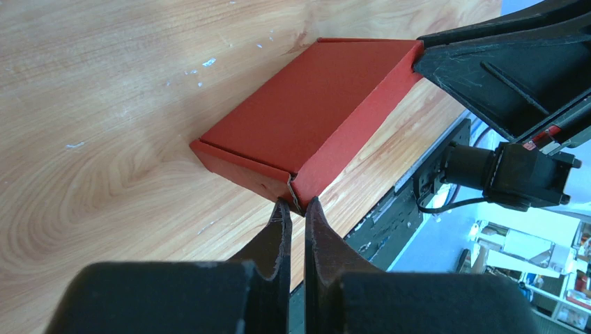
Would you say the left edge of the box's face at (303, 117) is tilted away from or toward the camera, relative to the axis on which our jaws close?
Away
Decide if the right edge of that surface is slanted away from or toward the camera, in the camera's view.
Toward
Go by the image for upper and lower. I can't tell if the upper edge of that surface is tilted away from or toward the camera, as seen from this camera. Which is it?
Away
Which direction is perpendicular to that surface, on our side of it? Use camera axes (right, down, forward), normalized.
x=-0.33, y=-0.71, z=-0.63
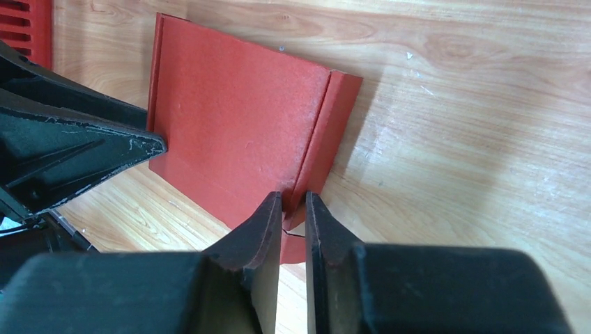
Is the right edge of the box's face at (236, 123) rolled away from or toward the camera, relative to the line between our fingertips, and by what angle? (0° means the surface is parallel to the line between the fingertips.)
33 degrees toward
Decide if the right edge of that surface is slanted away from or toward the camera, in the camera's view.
Toward
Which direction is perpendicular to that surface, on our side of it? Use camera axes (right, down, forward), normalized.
x=-0.54, y=0.16, z=-0.82
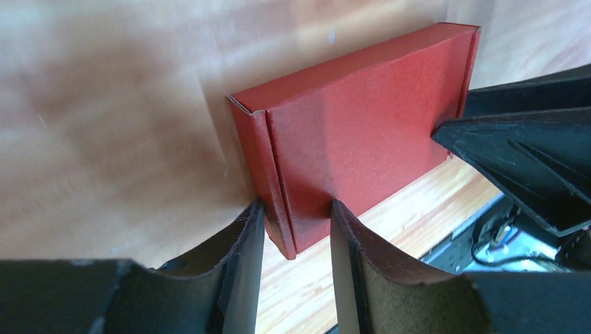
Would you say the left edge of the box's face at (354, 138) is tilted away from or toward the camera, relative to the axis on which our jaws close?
Toward
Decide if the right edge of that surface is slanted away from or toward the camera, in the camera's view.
Away
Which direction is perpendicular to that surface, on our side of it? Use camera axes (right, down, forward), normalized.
x=0.52, y=0.42, z=-0.74
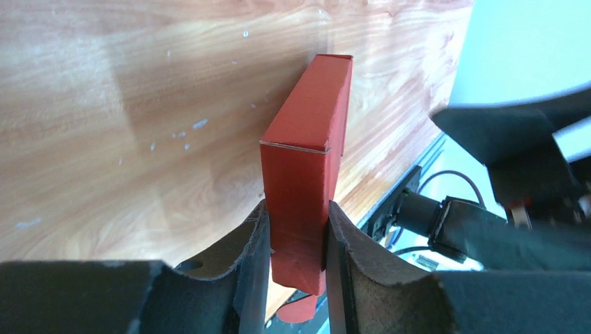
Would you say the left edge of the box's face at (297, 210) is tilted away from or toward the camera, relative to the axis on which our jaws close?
Away
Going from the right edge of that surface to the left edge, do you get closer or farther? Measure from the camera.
Farther
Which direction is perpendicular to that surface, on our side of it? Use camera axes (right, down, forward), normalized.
x=-0.24, y=0.53, z=-0.82
